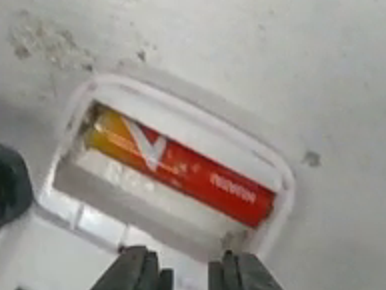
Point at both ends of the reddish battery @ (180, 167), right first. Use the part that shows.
(269, 213) and (90, 122)
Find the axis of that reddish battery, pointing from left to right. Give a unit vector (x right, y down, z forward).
x=0.89, y=0.45, z=0.02
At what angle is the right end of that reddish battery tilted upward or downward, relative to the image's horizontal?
27° down.
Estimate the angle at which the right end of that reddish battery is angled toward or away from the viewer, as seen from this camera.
1° away.
